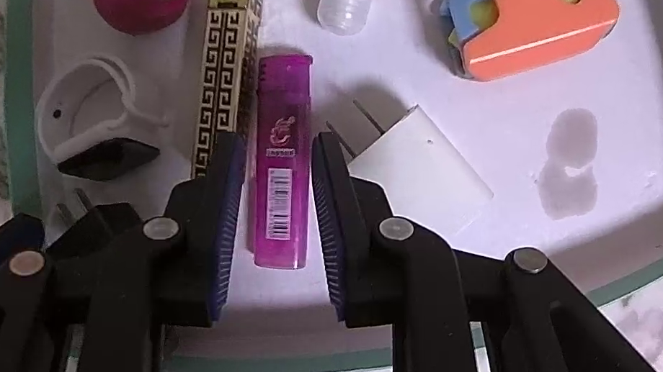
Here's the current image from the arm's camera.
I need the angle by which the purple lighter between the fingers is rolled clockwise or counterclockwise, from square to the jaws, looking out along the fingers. 0 degrees
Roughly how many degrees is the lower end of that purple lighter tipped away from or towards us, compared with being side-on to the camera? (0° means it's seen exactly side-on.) away from us by 5 degrees
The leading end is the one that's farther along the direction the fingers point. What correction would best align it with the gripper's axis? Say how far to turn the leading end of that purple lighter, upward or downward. turn it downward by 63 degrees
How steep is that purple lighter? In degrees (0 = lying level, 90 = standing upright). 2 degrees
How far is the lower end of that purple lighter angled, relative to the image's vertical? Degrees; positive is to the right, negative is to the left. 0
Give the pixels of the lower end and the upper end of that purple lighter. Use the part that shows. (x=281, y=269) and (x=282, y=54)
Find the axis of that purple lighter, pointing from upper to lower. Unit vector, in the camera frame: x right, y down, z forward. x=0.00, y=0.99, z=0.14
